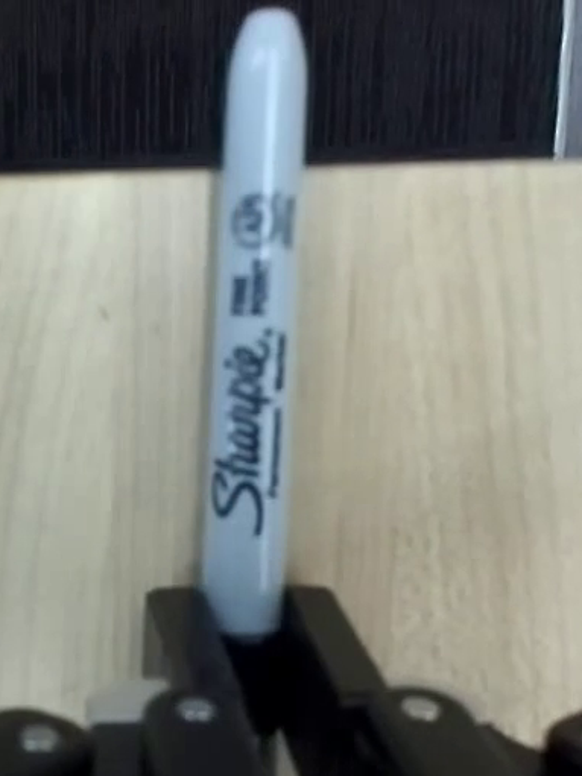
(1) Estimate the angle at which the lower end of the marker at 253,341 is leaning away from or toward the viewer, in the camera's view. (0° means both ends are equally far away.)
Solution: toward the viewer by 3°
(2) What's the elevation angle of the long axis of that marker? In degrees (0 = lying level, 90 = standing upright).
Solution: 3°
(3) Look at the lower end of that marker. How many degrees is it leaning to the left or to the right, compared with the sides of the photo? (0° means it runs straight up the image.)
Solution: to the left by 3°
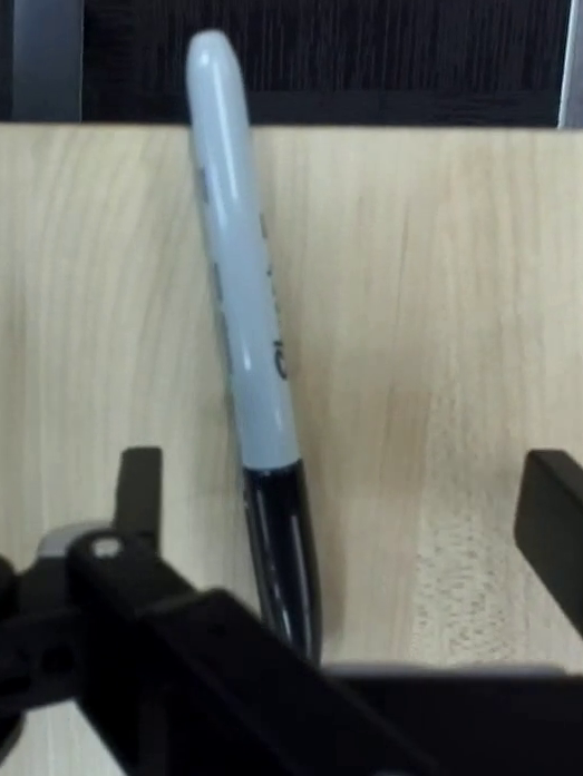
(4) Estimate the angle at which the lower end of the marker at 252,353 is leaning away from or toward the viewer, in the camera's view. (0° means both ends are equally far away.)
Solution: away from the viewer by 7°
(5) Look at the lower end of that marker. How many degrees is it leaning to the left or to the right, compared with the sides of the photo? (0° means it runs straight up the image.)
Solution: to the right by 9°
